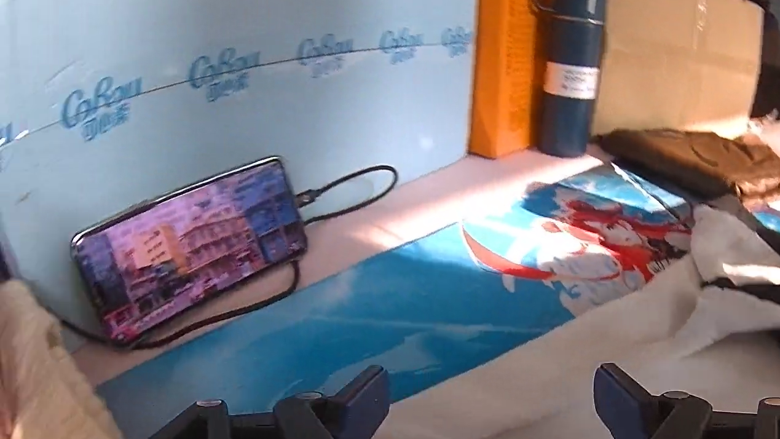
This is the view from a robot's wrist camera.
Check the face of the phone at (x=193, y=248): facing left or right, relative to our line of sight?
right
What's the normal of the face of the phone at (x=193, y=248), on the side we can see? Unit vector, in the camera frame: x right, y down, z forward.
(0.63, -0.03, -0.78)
